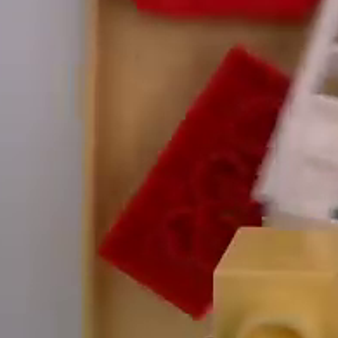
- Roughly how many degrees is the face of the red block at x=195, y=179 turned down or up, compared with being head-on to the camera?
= up by 3 degrees
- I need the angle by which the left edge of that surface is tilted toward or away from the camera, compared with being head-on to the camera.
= away by 12 degrees
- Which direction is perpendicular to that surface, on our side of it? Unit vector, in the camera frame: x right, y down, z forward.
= [-0.24, -0.06, -0.97]
